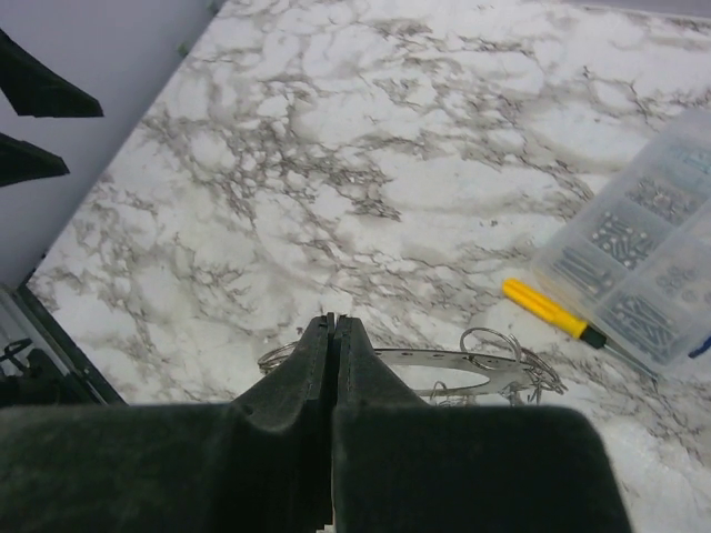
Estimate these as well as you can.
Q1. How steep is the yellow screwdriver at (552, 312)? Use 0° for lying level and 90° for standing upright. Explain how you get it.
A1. Ends: left (503, 283); right (605, 344)
Axis, right to left (right, down, forward): (-0.71, -0.50, 0.50)
Up: (-0.38, -0.33, -0.86)
Result: 1 degree

